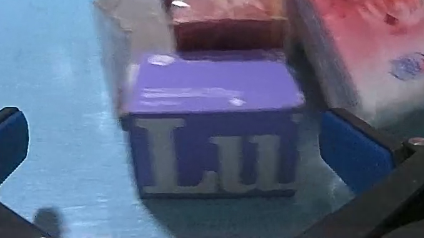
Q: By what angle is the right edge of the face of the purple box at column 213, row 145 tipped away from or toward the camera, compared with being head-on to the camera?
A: toward by 2°
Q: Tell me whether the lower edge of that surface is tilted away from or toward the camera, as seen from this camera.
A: away
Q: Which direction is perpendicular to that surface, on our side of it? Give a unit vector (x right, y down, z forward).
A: [-0.03, 0.56, -0.82]
